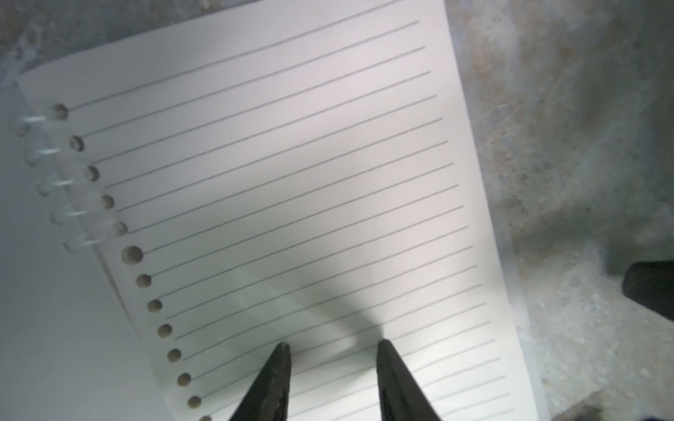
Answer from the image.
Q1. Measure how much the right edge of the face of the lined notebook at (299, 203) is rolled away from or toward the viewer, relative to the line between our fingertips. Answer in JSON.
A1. {"direction": "away", "degrees": 2}

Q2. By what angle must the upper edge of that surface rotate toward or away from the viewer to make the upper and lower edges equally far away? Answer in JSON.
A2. {"turn": "away", "degrees": 7}

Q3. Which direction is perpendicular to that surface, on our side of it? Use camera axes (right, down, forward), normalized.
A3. (0.05, 0.15, -0.99)

